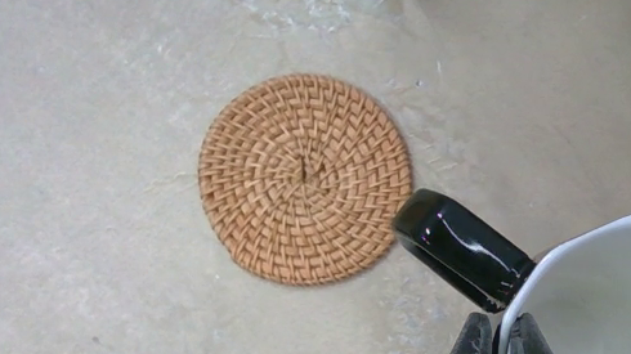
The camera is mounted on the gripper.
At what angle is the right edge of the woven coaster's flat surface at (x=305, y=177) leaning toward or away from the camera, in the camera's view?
Toward the camera by 13 degrees.
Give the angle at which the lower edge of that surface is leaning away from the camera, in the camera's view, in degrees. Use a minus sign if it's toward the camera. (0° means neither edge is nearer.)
-8
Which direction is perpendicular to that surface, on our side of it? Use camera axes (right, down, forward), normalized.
(-0.21, -0.14, -0.97)
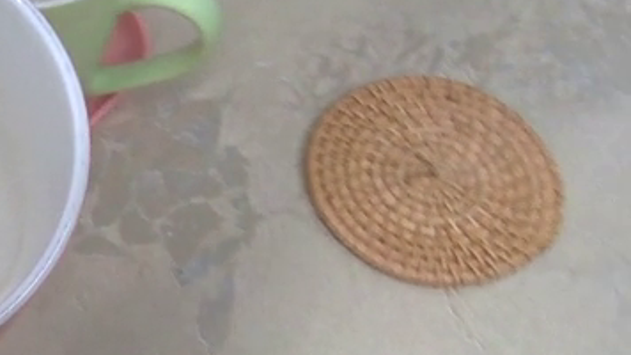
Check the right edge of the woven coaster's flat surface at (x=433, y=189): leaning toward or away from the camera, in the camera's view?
Away from the camera.
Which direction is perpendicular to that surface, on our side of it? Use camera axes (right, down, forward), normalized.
(0.37, -0.44, -0.82)
